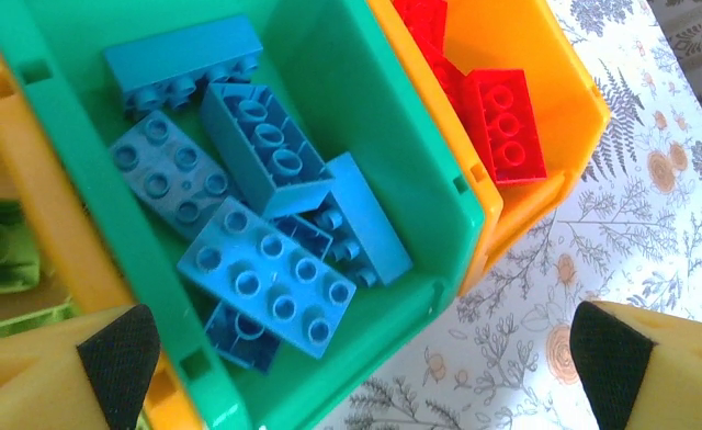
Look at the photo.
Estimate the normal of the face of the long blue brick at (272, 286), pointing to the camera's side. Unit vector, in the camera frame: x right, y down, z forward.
[0.44, -0.18, -0.88]
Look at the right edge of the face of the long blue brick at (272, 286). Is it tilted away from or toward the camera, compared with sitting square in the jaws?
away from the camera
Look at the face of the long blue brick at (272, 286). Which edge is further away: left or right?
the right edge
